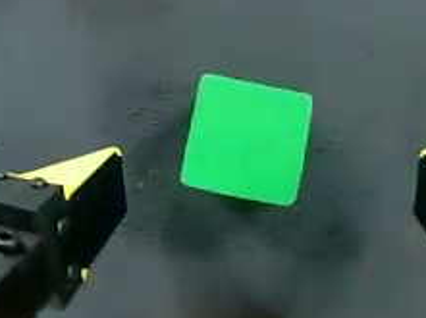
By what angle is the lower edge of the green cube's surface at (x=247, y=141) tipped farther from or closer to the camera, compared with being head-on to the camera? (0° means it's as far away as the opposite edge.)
0 degrees.
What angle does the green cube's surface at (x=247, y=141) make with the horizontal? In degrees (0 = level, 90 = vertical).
0 degrees.
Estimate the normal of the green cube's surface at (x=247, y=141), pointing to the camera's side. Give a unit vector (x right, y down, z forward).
[-0.08, 0.05, -1.00]
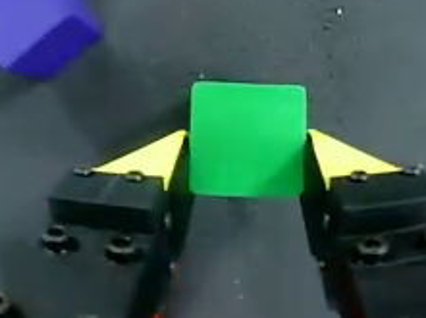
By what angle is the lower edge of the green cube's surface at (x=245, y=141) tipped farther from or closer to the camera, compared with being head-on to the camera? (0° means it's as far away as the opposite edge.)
0 degrees.
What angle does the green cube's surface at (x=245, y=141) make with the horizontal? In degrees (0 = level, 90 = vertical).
5 degrees.
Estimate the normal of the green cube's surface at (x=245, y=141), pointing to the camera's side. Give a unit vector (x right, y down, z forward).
[-0.11, 0.04, -0.99]
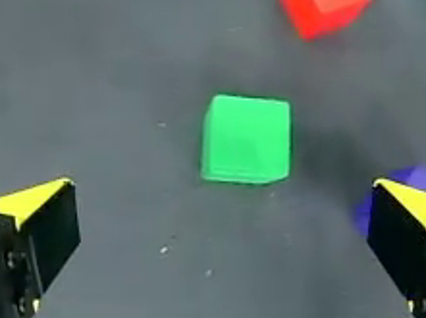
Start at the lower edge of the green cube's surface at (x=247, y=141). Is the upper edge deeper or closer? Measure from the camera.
Deeper.
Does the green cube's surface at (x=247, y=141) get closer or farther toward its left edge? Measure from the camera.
Closer.
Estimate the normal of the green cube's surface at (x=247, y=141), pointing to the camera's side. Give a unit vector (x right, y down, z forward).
[0.11, -0.13, -0.99]
